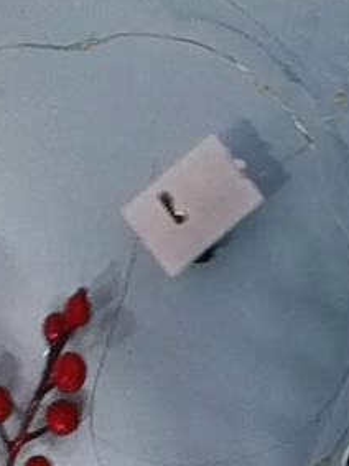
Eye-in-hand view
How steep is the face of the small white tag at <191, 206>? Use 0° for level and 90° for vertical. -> 3°
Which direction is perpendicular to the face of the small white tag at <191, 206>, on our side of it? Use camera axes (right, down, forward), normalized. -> x=-0.19, y=-0.08, z=-0.98
